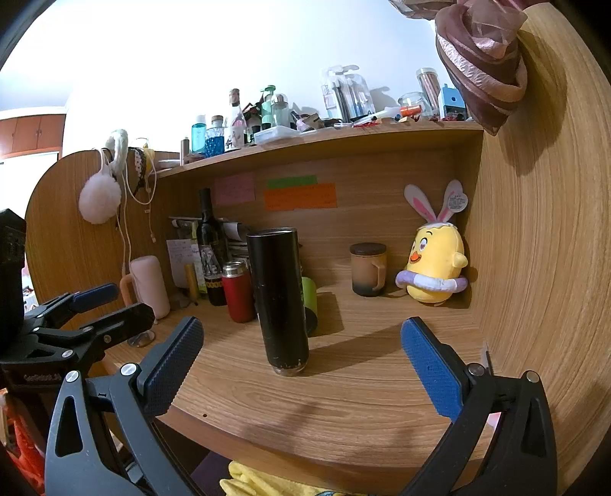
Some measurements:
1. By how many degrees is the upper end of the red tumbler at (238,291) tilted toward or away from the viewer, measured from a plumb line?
3 deg away
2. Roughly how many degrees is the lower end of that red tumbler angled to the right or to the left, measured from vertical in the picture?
10 deg right
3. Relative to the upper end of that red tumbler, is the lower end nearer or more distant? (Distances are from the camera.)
more distant
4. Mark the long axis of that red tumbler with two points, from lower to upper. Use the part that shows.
(244,322) and (233,261)
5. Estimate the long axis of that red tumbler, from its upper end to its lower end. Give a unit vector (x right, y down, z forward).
x=0.09, y=0.98, z=0.16
